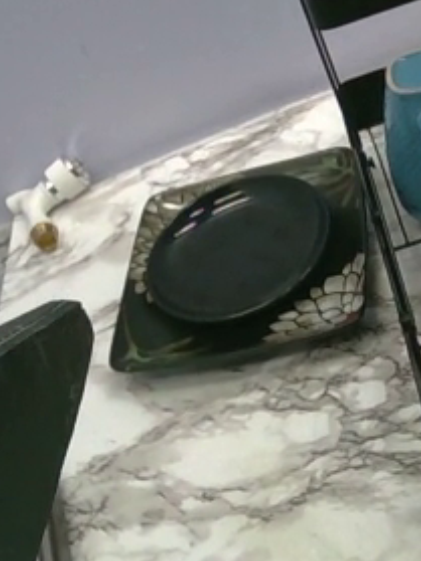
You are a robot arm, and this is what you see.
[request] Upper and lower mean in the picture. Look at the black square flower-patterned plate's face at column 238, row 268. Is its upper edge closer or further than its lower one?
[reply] further
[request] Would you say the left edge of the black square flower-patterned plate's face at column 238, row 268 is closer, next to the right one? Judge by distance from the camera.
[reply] no
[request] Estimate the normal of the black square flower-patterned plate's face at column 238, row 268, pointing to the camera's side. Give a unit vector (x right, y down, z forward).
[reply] x=-0.36, y=-0.58, z=-0.72
